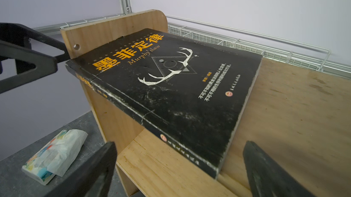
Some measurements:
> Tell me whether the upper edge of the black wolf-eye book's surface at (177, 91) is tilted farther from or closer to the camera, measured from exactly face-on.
Farther.
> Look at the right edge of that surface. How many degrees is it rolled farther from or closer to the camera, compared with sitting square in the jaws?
Closer by 1 degree.
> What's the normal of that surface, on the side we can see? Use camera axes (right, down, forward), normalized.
(-0.04, -0.72, -0.70)
